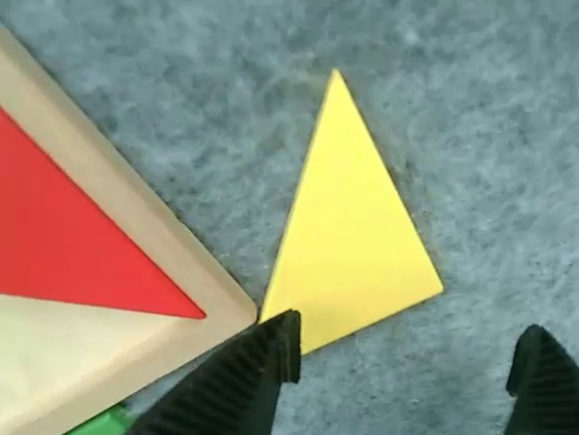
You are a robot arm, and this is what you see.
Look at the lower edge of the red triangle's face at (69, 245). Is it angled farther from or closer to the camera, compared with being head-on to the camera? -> Farther.
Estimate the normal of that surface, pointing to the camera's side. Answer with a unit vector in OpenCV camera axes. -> [0.01, 0.42, -0.91]
